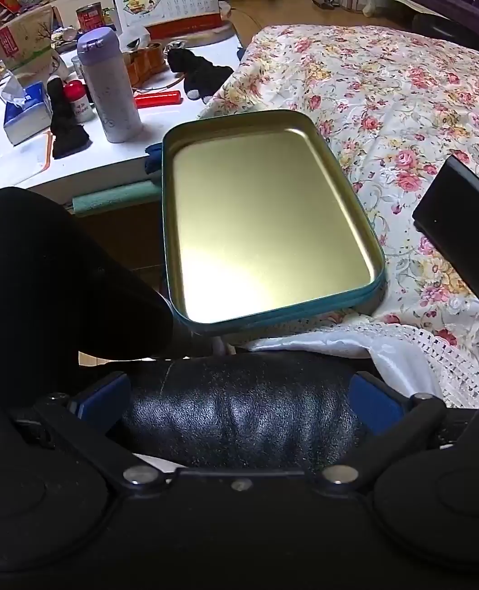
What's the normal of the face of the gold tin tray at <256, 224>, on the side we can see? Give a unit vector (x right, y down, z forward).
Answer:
[-0.09, -0.47, -0.88]
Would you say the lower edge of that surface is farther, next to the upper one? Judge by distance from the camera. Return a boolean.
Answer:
false
